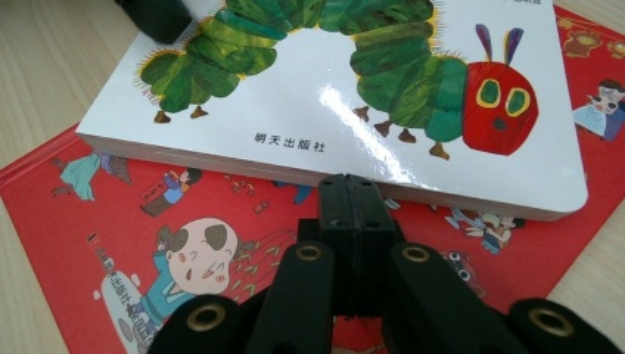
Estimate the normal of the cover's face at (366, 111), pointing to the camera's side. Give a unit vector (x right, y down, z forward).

[-0.04, -0.44, -0.90]

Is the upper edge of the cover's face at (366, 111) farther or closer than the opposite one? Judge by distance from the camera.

Farther

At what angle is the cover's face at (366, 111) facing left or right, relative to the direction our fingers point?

Left by 4 degrees

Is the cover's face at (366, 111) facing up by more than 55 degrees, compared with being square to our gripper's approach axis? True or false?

False

